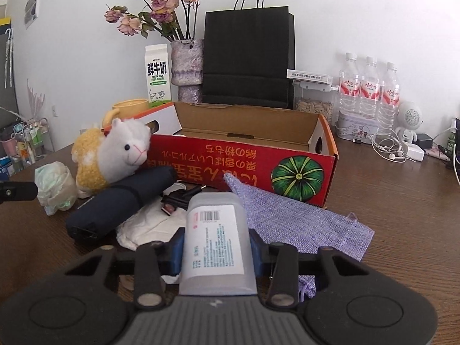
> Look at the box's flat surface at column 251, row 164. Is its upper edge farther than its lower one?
no
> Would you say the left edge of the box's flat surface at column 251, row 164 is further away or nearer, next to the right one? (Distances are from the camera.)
further away
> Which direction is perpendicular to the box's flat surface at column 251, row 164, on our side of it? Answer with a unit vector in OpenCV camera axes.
[-0.29, 0.47, -0.83]
